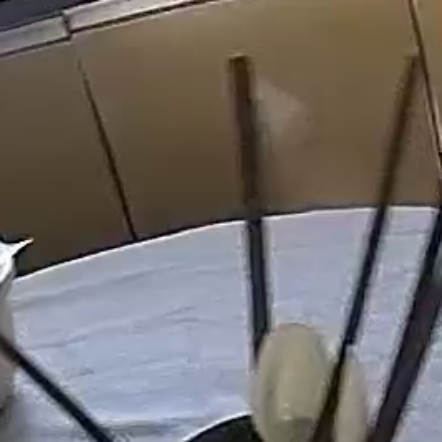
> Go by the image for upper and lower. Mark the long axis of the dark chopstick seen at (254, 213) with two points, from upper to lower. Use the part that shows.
(240, 55) and (261, 373)
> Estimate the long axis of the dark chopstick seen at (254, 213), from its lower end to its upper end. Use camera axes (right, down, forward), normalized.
(-0.04, -0.99, 0.16)
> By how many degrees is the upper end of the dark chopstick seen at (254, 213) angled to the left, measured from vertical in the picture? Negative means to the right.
4
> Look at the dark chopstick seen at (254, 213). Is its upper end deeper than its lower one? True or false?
True.
